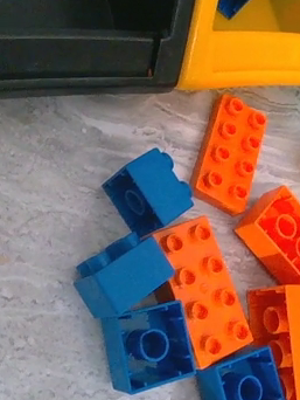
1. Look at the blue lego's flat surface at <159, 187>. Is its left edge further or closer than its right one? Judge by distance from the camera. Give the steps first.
Normal (right, down, forward): (0.40, -0.24, -0.88)
Result: Closer.
